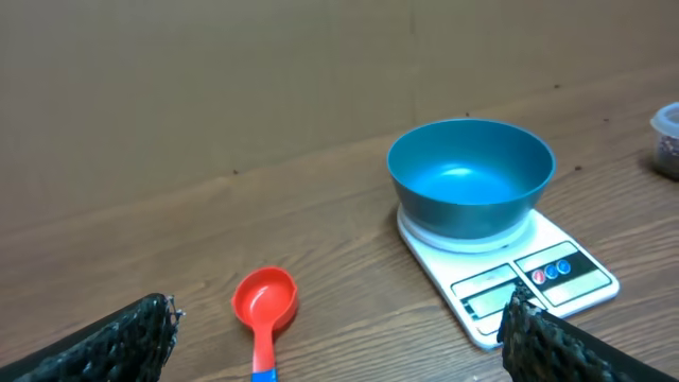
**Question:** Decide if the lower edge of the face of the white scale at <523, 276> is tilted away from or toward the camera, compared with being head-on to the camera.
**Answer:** Toward.

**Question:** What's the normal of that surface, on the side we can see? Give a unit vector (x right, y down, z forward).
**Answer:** [-0.11, -0.74, -0.67]

